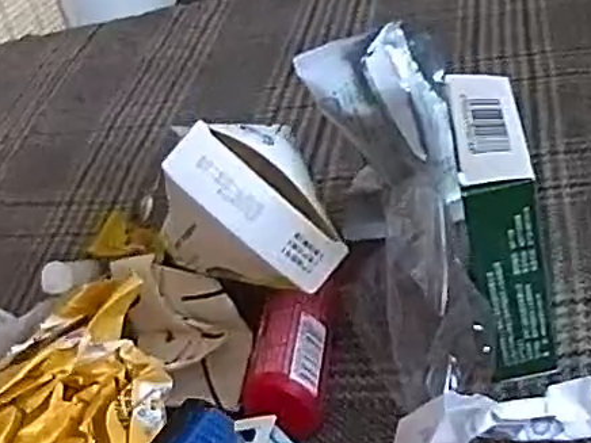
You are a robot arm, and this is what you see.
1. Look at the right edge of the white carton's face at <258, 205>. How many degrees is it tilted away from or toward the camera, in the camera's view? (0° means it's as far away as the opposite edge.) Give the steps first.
Normal (right, down, forward): (0.17, 0.00, -0.99)
Result: 7 degrees away
